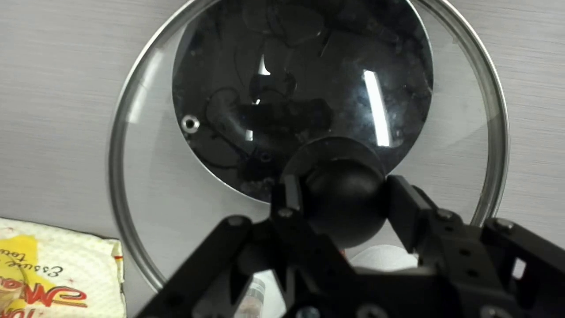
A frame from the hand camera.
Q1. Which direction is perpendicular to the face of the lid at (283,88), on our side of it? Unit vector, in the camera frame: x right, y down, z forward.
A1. x=0.09, y=0.20, z=-0.98

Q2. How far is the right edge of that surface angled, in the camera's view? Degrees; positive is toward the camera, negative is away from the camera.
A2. -5

